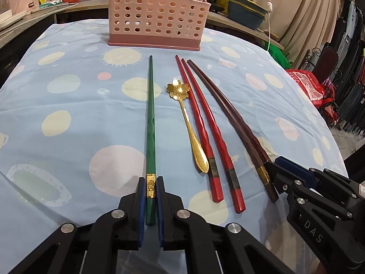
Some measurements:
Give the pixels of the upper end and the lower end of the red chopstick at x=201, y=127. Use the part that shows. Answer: x=175, y=55 and x=219, y=202
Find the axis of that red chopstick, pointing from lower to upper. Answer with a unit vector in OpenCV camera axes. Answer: [-0.16, -0.80, 0.58]
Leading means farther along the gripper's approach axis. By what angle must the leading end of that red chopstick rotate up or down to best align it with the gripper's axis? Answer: Turn it down by 39 deg.
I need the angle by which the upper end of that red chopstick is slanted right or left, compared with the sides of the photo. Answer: Left by 17 deg.
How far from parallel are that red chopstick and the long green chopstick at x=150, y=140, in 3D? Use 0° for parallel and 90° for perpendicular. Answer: 3 deg.
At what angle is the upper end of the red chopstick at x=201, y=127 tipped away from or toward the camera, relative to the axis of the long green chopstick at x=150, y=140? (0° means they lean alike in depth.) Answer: Toward by 1 deg.
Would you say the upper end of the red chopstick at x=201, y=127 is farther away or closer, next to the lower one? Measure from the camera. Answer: Farther away.
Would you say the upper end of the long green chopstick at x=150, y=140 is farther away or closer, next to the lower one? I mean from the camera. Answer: Farther away.
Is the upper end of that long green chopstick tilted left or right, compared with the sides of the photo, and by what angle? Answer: 0 deg.
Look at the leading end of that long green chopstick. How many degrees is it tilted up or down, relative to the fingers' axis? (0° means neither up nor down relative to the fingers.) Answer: Up by 38 deg.
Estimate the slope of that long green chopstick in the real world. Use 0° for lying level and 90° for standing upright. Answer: 1 deg.
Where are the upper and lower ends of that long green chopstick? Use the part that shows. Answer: x=150, y=55 and x=150, y=225
